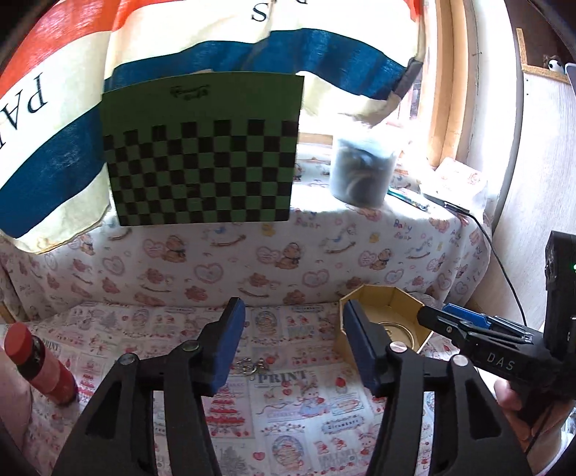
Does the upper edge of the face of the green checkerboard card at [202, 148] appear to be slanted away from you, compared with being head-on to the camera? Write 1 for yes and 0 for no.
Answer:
0
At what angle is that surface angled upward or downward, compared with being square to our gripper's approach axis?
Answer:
21 degrees down
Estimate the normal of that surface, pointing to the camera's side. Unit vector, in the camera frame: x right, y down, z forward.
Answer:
x=0.17, y=0.56, z=-0.81
